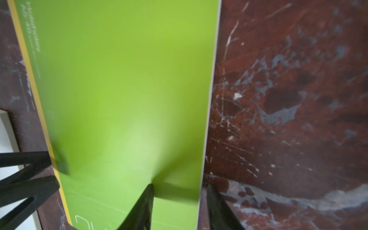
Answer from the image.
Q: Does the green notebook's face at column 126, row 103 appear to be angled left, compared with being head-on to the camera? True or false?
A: true
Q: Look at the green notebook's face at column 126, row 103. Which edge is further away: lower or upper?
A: the lower edge
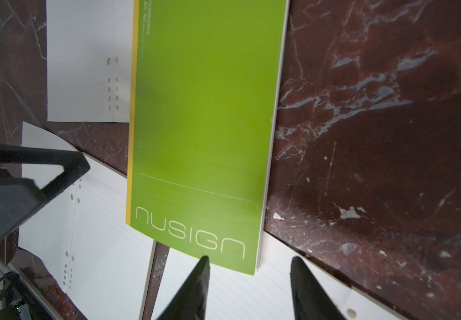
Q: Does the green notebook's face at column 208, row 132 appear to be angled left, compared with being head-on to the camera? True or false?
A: true
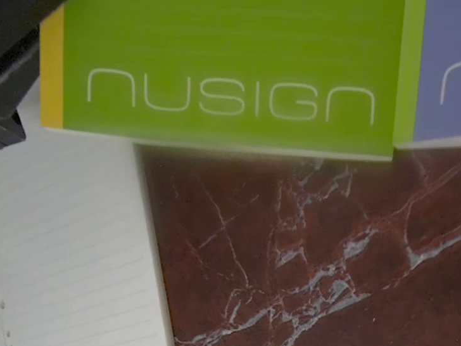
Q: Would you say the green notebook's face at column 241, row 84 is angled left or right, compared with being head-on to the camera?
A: left
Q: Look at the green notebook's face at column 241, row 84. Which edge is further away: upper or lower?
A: the upper edge
